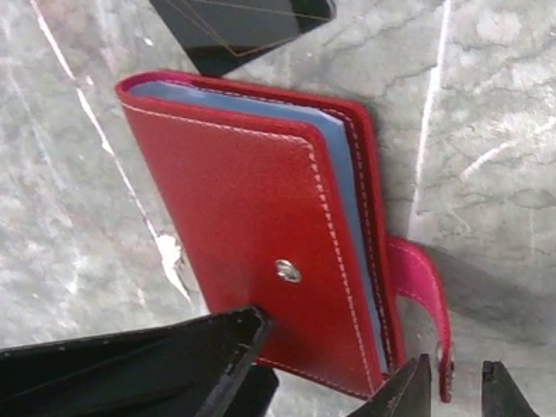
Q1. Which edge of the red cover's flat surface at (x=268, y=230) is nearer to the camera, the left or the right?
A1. Right.

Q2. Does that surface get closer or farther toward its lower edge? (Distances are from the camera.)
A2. Farther.

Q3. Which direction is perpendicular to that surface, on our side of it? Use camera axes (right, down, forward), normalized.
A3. x=-0.59, y=0.54, z=-0.60

